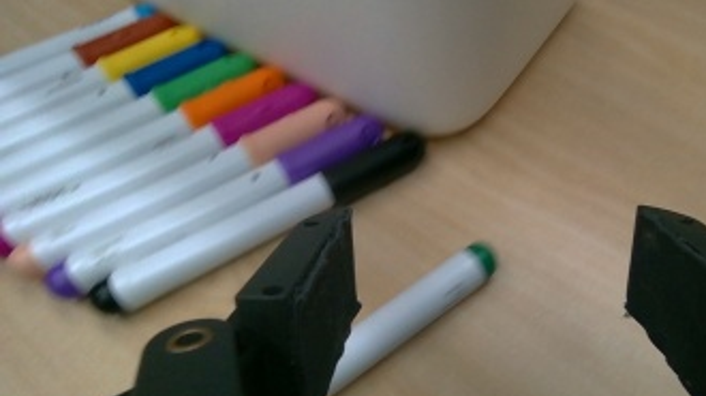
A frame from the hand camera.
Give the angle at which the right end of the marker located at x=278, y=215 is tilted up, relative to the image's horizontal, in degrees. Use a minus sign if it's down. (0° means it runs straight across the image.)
26
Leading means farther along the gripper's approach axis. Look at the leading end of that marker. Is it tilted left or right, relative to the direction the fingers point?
right
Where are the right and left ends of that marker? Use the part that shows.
x=424, y=144 and x=94, y=304
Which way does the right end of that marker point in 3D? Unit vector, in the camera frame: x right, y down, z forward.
(0.88, -0.45, 0.13)
